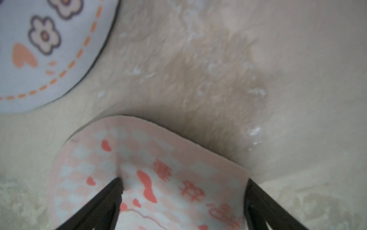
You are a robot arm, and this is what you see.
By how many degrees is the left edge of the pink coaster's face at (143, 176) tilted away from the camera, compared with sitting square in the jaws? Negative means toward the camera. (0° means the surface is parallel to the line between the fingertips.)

7

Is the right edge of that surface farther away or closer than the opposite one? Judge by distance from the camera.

closer

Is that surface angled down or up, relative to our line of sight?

down

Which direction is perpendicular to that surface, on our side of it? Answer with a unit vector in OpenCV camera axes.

(-0.11, 0.25, -0.96)

